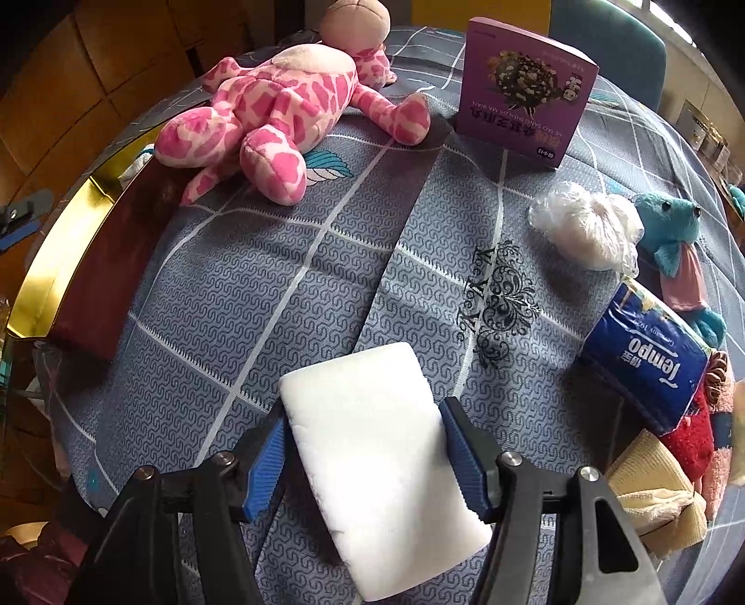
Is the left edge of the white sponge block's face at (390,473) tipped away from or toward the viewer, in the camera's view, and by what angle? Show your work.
Normal (right, down, forward): x=0.07, y=-0.53, z=-0.84
Result: 8° toward
